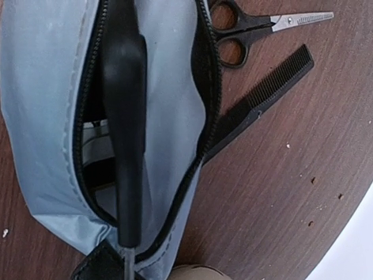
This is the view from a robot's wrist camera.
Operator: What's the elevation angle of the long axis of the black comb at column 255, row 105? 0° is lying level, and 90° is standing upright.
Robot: 0°
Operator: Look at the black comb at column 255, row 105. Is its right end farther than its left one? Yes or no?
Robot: yes
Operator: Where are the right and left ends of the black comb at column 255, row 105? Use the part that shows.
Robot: column 310, row 50 and column 198, row 158
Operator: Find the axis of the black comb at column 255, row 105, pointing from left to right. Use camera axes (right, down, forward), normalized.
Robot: (0.73, -0.67, 0.09)
